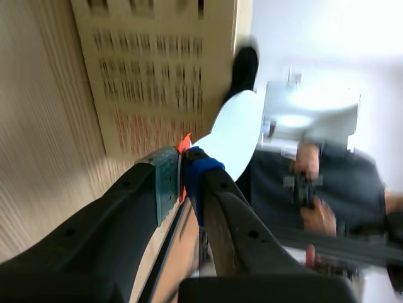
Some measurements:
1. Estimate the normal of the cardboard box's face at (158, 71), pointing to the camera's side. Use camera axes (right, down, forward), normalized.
[-0.29, 0.54, -0.79]
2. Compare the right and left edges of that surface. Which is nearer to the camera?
the right edge
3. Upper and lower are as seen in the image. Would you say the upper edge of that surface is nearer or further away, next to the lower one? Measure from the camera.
nearer
